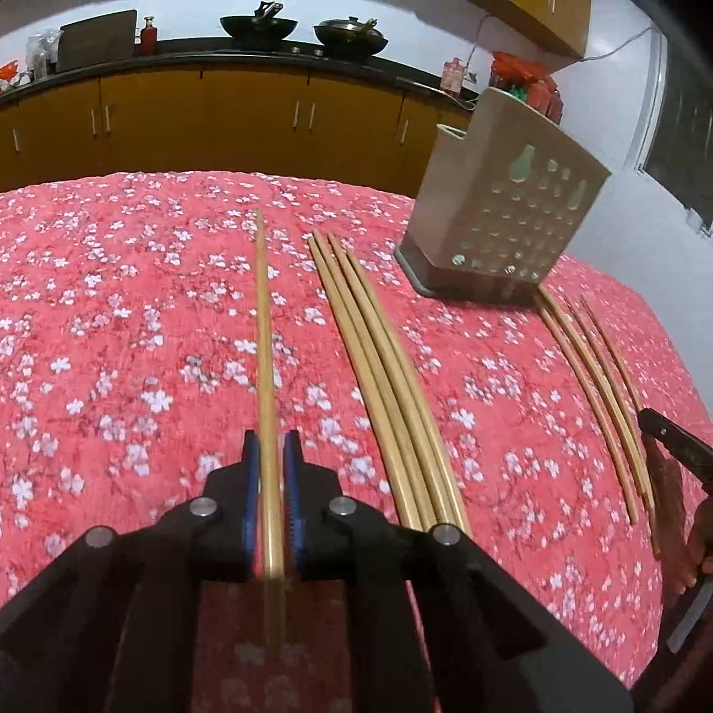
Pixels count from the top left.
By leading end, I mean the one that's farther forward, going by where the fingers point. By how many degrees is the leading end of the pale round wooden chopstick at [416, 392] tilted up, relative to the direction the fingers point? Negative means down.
36
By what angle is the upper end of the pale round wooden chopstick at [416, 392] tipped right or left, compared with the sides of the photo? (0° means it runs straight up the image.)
left by 22°
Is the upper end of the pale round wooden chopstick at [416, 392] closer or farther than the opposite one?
farther
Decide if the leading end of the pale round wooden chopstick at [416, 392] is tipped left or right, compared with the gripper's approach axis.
left
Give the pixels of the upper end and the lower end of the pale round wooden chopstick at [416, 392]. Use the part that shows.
[349, 252] and [466, 537]
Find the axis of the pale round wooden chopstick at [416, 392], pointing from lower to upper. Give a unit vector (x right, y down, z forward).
x=-0.28, y=-0.77, z=0.57
